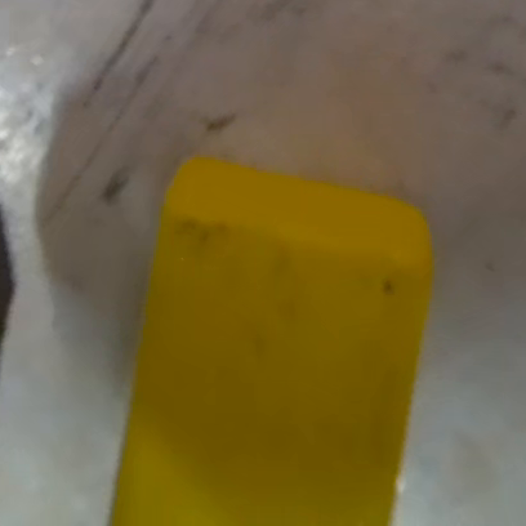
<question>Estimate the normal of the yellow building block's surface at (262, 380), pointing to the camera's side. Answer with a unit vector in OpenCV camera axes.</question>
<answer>(-0.10, 0.39, -0.91)</answer>
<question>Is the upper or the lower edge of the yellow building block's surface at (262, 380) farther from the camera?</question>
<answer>Lower</answer>
